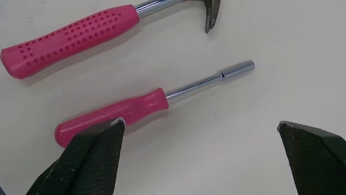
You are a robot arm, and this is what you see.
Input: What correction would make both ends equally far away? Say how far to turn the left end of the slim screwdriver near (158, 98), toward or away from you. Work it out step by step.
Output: Ends: left (53, 134); right (254, 65)
Axis, right to left (right, down, forward): x=-0.90, y=0.31, z=-0.30
Result: Turn it 17 degrees away from me
